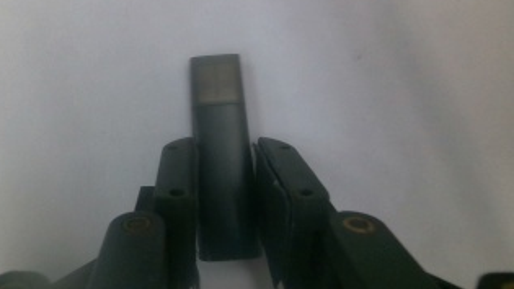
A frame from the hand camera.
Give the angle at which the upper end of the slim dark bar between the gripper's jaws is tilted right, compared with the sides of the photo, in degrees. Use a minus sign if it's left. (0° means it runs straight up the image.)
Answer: -5
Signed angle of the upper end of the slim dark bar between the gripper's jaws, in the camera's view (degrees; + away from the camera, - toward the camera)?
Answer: 6
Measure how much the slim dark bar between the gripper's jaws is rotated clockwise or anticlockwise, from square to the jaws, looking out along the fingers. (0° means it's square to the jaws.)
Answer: 5° anticlockwise
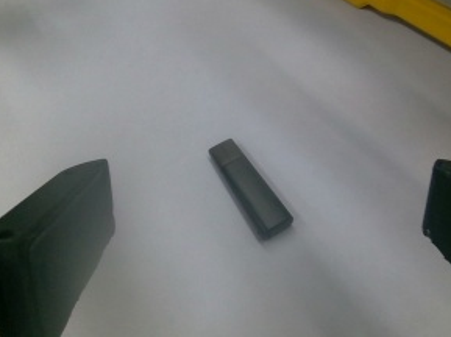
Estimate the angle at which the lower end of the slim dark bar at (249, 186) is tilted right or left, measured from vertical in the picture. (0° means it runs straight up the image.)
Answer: 34° right
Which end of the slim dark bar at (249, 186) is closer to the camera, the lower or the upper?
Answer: The lower end
